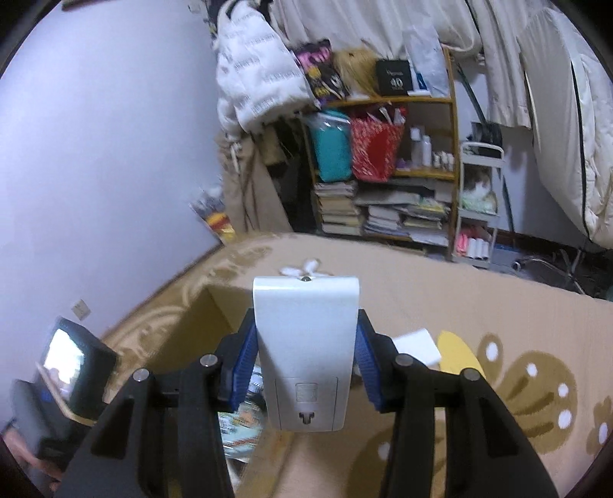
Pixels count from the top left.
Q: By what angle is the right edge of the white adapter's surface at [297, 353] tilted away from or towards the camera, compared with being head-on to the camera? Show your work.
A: Normal (right, down, forward): (-0.07, -0.02, -1.00)
Result: towards by 6°
